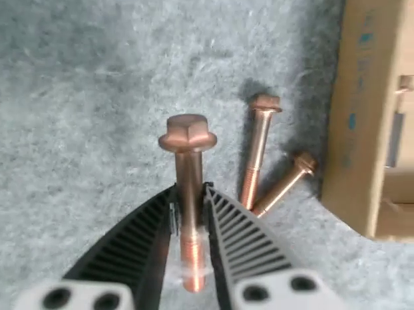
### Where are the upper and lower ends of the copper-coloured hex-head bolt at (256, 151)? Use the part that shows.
(267, 94) and (245, 208)

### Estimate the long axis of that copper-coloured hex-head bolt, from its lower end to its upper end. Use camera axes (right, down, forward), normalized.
x=0.15, y=-0.96, z=-0.24

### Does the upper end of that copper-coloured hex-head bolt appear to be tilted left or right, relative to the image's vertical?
Right

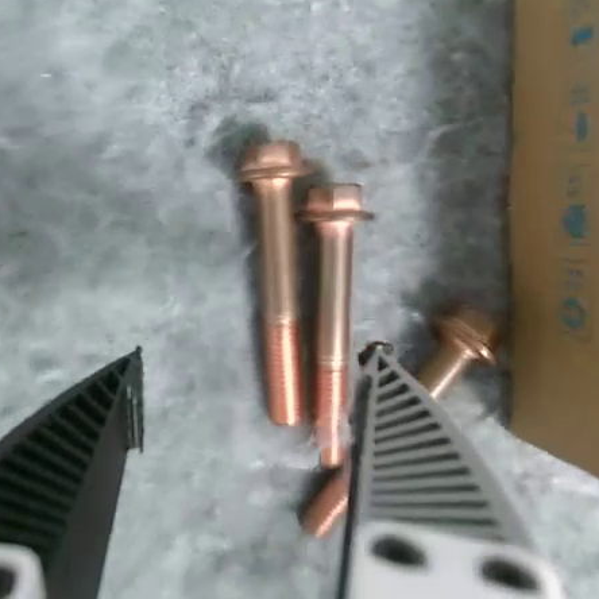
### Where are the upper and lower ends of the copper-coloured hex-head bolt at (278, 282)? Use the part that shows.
(269, 142) and (287, 424)

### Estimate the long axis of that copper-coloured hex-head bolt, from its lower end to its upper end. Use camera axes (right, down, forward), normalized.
x=-0.05, y=-0.99, z=-0.14

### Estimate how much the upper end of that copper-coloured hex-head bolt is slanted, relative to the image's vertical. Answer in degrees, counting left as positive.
4

